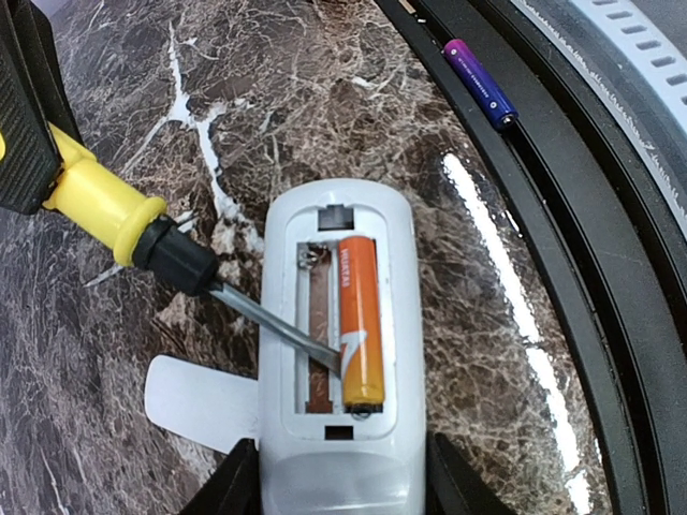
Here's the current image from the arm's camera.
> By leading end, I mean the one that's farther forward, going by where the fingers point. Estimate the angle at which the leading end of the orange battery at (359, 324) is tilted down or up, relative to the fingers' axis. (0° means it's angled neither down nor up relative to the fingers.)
up by 41°
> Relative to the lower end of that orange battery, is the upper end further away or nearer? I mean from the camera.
further away
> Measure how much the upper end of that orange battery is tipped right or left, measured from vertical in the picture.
left by 3°
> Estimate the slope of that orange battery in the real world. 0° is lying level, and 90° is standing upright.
7°
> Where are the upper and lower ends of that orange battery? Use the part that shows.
(354, 236) and (364, 412)
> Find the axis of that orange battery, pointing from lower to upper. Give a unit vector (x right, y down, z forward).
x=-0.05, y=-0.91, z=0.42
